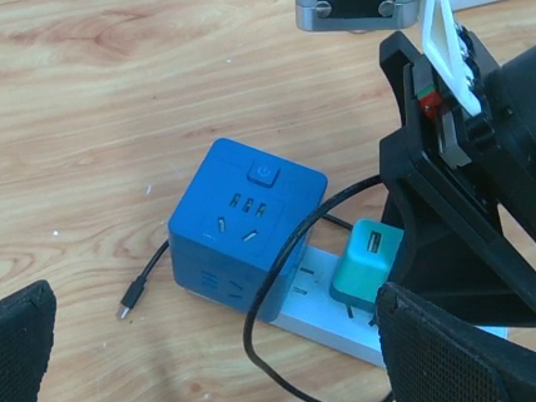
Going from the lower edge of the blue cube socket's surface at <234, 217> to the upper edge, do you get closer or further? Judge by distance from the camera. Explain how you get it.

Normal (right, down, forward): [0.11, -0.50, -0.86]
Result: further

